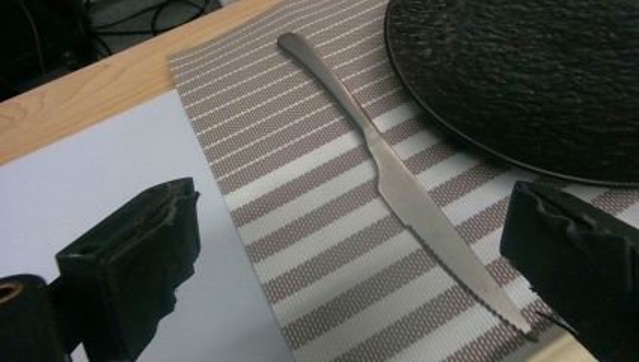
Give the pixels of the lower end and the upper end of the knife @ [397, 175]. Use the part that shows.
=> [519, 346] and [290, 27]
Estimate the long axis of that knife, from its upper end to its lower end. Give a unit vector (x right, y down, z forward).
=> x=0.46, y=0.78, z=-0.43
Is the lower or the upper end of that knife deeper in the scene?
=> Upper.
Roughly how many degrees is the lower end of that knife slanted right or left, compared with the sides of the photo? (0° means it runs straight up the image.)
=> Right by 36 degrees.
